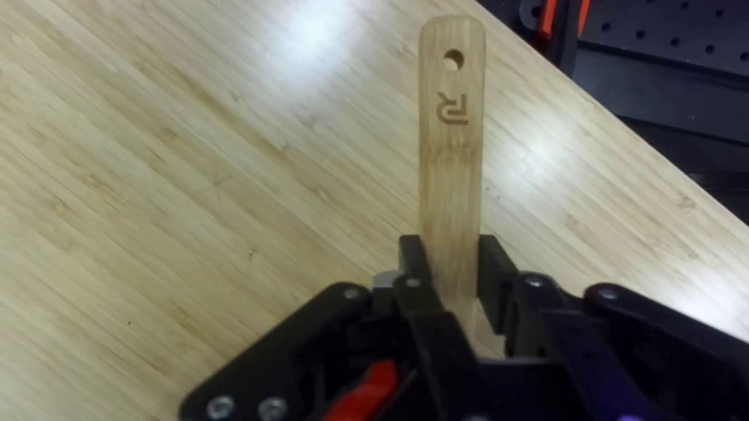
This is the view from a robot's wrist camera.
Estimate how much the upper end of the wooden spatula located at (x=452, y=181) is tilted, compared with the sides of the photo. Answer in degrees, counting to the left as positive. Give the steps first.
Ends: upper (x=450, y=16); lower (x=453, y=337)
Result: 0
